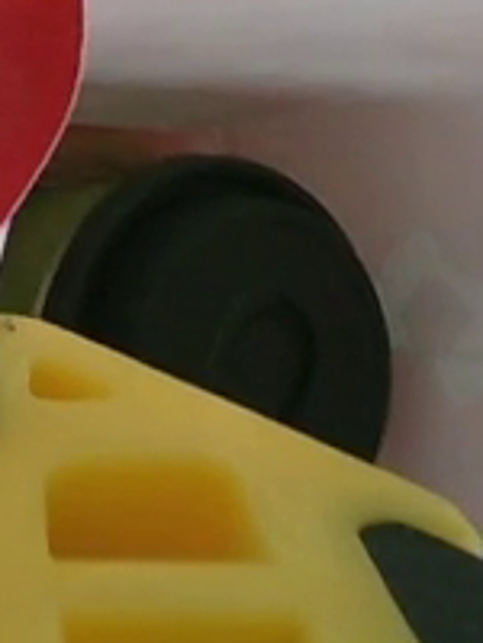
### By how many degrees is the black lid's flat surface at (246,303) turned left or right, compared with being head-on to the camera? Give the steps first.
Normal (right, down, forward): (0.59, 0.15, -0.79)
Result: Right by 37 deg.

